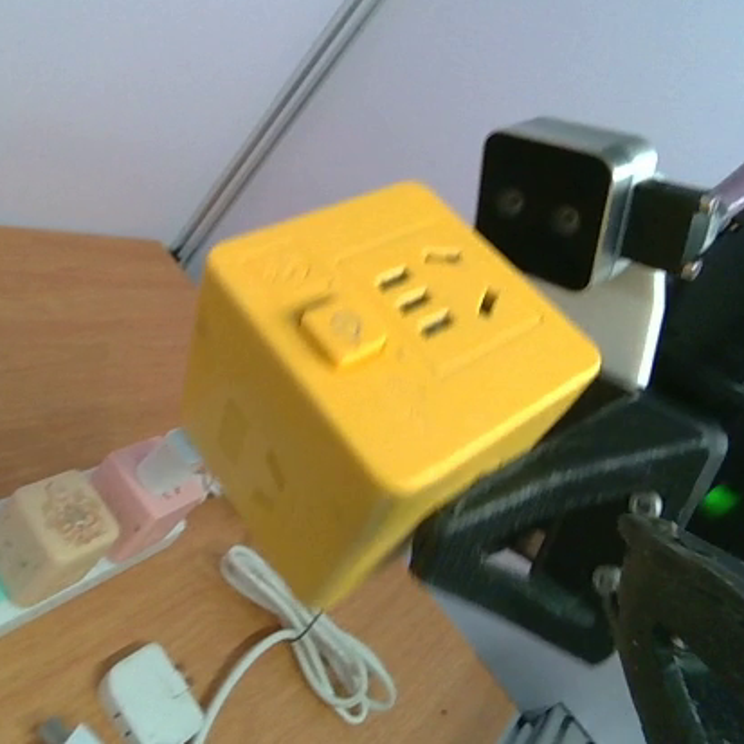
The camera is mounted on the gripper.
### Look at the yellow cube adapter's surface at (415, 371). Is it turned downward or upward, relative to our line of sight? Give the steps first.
Normal (right, down, forward): [0.26, -0.57, -0.78]
Result: upward

